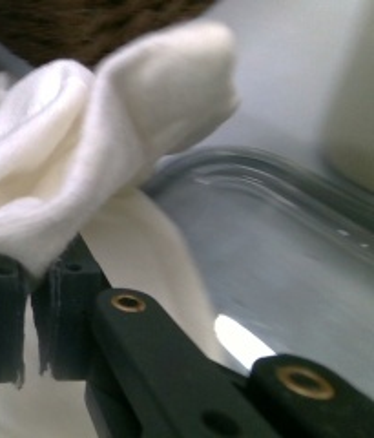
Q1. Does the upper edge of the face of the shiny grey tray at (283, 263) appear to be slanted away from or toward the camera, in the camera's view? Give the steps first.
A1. Normal (right, down, forward): (0.07, -0.47, -0.88)
Result: Away.

